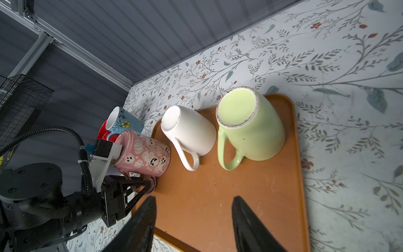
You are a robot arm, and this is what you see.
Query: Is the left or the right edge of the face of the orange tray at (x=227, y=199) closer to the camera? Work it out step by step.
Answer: Normal (right, down, forward): (-0.58, -0.40, -0.71)
Result: Right.
